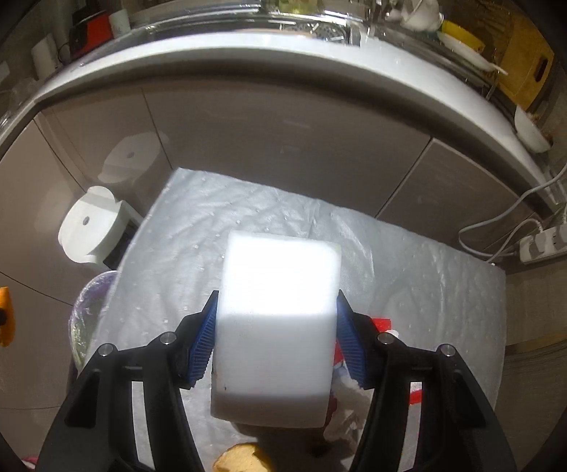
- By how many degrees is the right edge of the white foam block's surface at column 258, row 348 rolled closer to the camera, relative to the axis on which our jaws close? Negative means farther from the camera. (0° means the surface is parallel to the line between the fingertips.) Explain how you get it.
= Normal (right, down, forward): [0.06, -0.36, -0.93]
Line between the fingertips: [1.00, 0.00, 0.04]
Result: -1
